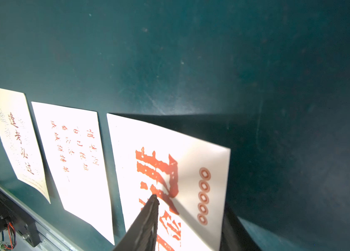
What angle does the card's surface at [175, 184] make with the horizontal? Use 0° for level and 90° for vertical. 12°.
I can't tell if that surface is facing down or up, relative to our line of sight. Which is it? Down.
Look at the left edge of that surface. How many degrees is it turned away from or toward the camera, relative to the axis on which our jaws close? 33° away from the camera.
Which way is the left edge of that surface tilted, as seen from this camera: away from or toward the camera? Away from the camera.
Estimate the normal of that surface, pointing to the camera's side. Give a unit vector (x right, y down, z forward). x=-0.59, y=0.21, z=-0.78
